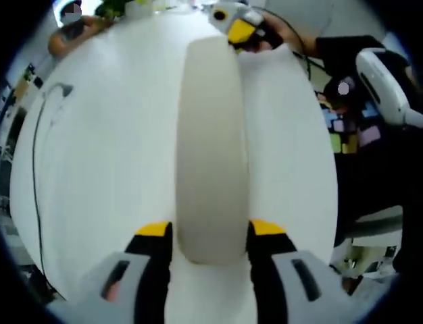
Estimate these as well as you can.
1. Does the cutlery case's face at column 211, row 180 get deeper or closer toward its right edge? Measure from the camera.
Closer
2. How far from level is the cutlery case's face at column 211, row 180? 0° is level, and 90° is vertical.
18°
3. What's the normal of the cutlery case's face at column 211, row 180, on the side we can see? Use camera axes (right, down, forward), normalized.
(-0.19, -0.10, -0.98)
